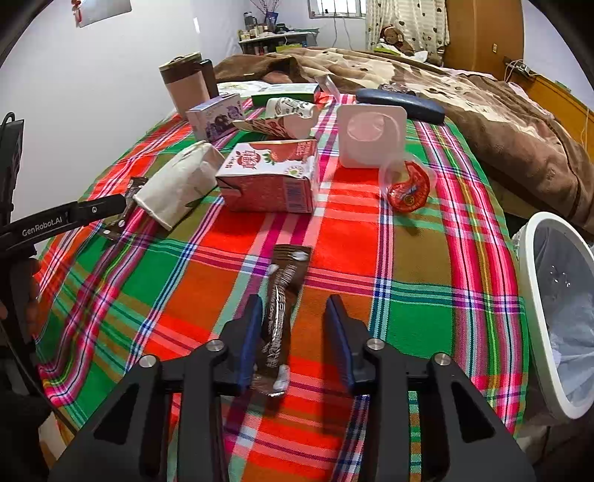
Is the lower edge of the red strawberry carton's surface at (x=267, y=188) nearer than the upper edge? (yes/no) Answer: No
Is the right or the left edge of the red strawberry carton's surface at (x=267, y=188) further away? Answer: The left edge
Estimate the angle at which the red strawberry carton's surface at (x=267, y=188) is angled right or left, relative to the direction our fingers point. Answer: 13° left
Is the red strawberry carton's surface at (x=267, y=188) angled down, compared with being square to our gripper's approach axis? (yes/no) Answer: Yes
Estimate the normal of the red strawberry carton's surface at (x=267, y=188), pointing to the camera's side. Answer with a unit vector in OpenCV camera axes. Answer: [-0.17, 0.73, -0.66]
